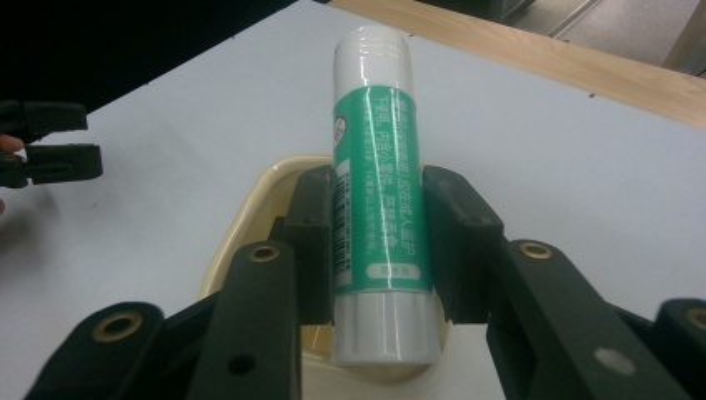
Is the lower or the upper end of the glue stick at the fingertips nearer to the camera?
Lower.

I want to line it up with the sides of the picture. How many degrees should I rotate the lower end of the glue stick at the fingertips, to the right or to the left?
Turn it left by 1°.

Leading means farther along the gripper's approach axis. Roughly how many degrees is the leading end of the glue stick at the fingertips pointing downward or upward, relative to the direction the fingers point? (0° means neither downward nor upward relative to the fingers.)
Up by 50°.

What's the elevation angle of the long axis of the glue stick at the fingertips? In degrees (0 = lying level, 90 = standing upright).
15°.

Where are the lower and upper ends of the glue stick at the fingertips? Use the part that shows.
[380, 364] and [376, 26]

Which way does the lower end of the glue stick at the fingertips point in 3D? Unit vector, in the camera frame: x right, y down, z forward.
x=-0.02, y=0.92, z=-0.39

